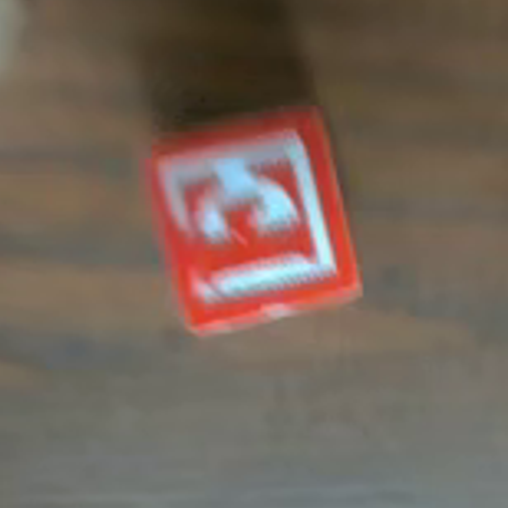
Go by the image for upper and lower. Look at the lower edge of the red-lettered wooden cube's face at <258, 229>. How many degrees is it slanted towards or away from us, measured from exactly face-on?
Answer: 1° towards us.
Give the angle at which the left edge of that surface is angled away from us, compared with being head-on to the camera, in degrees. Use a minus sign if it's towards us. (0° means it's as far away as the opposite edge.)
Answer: 3
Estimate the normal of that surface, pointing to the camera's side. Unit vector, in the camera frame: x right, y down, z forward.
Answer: x=-0.06, y=0.00, z=-1.00
